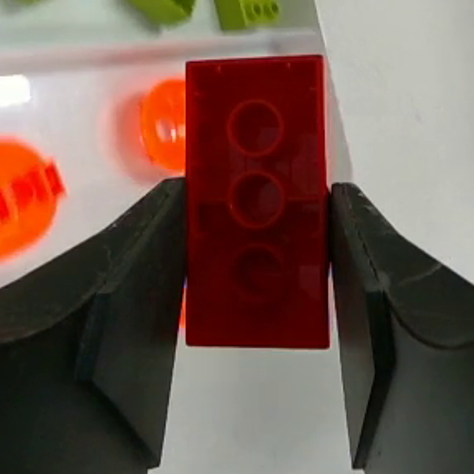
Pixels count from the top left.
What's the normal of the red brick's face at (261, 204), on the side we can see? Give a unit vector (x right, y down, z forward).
x=-0.10, y=0.07, z=-0.99
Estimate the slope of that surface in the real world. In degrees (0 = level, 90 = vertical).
51°
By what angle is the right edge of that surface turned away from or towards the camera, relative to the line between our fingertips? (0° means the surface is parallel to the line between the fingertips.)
0°
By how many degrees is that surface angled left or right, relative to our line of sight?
4° left
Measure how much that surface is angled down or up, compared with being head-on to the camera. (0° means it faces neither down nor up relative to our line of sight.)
1° down
